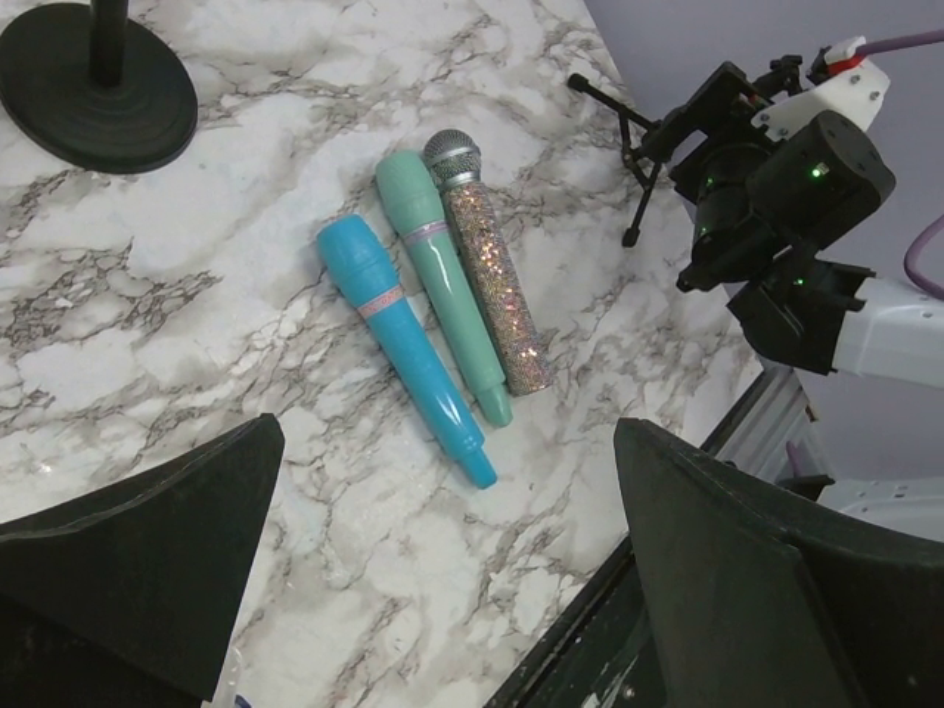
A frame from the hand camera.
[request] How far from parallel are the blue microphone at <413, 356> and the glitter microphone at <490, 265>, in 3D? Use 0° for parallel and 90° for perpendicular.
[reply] 14°
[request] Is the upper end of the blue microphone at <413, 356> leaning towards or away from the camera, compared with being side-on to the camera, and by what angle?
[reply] towards the camera by 11°
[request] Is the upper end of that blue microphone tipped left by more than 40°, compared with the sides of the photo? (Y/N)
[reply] N
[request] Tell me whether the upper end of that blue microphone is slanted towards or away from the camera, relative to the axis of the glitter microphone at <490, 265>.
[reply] towards the camera
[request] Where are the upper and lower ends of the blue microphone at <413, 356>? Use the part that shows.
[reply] <332, 223> and <491, 484>
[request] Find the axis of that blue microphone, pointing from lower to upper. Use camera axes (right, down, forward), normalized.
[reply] x=-0.49, y=-0.84, z=-0.22
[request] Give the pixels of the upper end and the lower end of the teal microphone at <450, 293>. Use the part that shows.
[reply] <392, 154> and <504, 425>
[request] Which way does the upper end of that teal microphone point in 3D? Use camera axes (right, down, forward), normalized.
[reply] x=-0.38, y=-0.92, z=-0.13
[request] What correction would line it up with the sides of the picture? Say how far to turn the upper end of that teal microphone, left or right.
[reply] turn it right by 22°
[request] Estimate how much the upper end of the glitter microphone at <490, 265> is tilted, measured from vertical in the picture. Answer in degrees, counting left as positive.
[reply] 19
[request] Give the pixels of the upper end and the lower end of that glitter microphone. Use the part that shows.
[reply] <442, 131> and <534, 391>
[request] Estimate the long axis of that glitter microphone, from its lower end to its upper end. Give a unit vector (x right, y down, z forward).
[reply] x=-0.34, y=-0.94, z=-0.07
